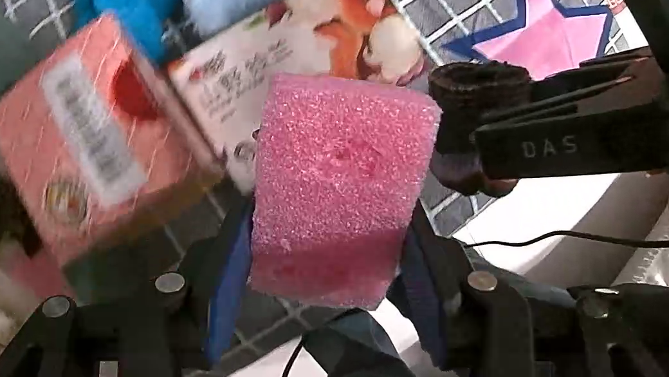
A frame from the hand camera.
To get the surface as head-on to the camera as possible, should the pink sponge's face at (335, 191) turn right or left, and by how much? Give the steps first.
Normal (right, down, forward): (-0.06, 0.44, -0.90)
Result: turn it 4° right

